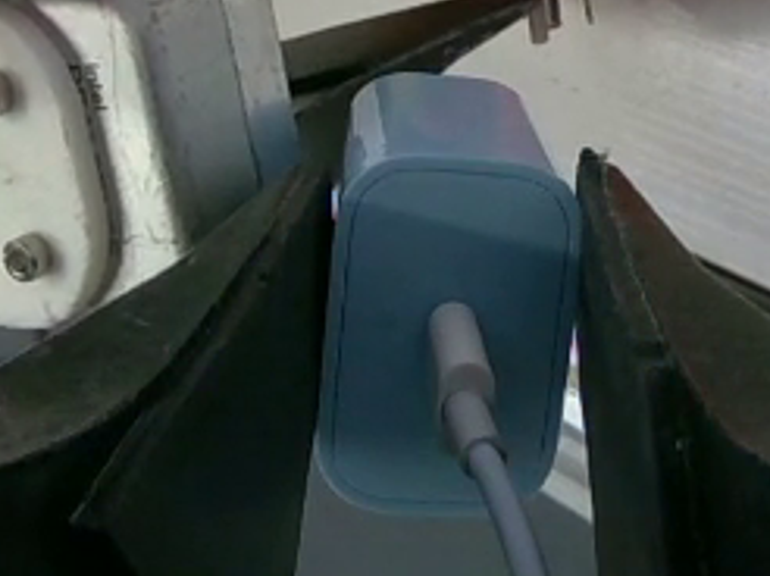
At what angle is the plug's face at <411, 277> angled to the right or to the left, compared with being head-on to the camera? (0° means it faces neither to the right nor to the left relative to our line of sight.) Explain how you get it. Normal (right, down, forward): [0.06, 0.32, -0.94]
Result: 5 degrees to the right
